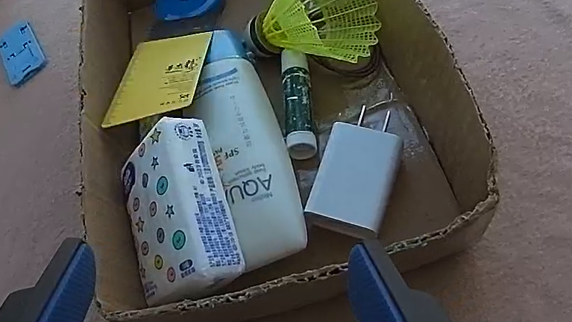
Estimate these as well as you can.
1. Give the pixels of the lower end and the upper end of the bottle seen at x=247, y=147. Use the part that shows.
x=281, y=262 and x=212, y=32
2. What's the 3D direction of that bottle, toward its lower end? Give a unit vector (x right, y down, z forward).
[0.29, 0.81, -0.50]
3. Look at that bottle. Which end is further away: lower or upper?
upper
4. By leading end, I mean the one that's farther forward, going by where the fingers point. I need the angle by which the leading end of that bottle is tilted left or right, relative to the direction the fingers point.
left by 15 degrees
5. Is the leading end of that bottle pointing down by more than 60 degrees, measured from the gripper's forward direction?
nope
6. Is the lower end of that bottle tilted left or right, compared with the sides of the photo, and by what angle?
right by 17 degrees
